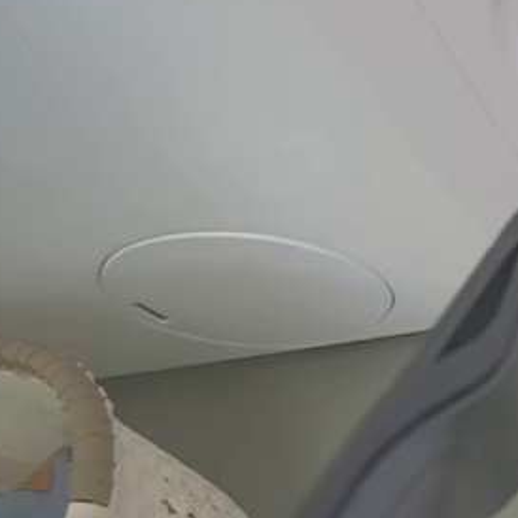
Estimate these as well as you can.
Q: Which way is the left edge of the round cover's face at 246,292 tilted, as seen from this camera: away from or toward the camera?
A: Away
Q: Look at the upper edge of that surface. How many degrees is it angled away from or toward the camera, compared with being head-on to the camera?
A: 63° toward
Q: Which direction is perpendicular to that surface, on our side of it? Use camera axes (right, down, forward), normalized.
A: (-0.07, 0.88, -0.47)
